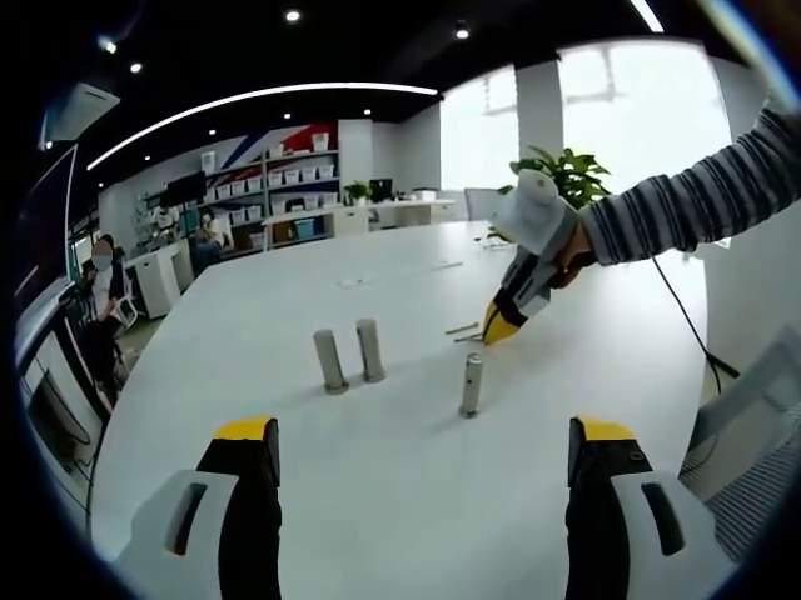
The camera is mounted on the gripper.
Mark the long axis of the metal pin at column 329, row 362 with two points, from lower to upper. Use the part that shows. column 338, row 393 and column 321, row 329
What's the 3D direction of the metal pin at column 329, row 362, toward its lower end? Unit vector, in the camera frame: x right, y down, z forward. (0.07, 0.92, 0.39)
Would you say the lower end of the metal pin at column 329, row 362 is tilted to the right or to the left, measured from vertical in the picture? To the right.
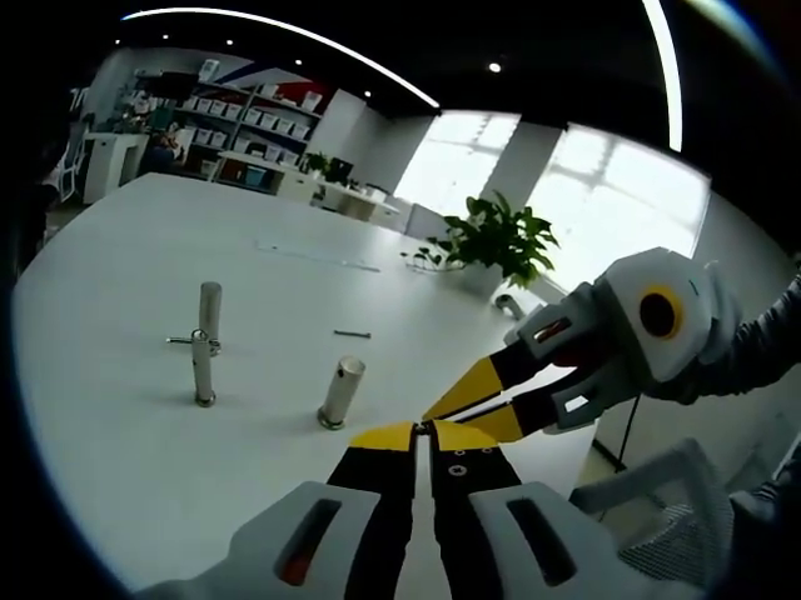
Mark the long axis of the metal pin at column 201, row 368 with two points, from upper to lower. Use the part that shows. column 200, row 329 and column 206, row 406
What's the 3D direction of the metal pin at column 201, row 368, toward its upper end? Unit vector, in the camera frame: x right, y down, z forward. (0.40, -0.85, -0.35)
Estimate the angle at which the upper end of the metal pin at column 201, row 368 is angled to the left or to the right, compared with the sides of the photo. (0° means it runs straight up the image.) 5 degrees to the left.
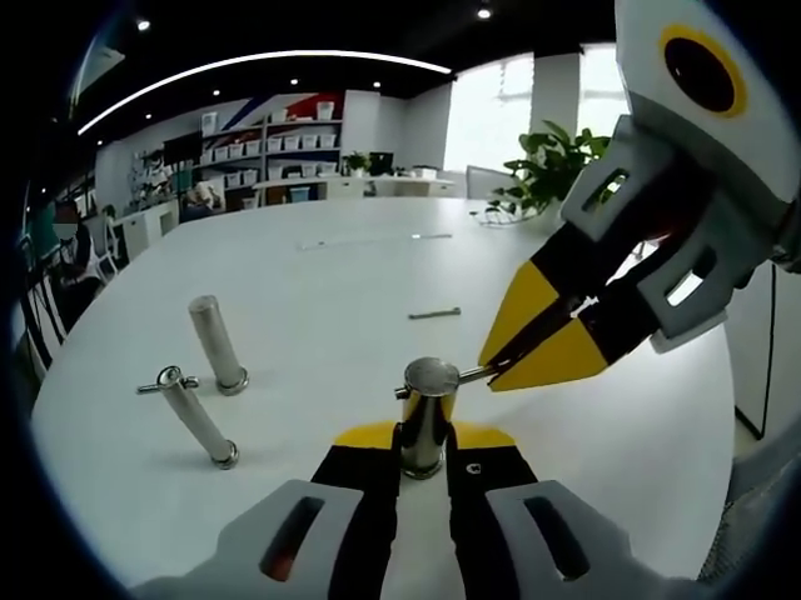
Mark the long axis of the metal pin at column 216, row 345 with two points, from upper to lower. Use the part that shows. column 199, row 296 and column 238, row 392
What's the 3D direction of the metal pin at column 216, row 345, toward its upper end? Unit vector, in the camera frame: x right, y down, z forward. (0.05, -0.87, -0.48)
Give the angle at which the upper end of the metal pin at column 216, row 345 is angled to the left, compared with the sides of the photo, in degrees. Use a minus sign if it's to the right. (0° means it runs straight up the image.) 22
